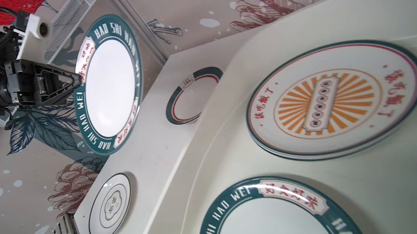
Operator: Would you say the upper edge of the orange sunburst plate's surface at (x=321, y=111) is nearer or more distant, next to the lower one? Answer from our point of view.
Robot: More distant.
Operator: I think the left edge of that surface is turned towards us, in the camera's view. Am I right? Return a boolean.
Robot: False
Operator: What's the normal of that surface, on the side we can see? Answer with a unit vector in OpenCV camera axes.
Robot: [-0.50, -0.58, -0.64]
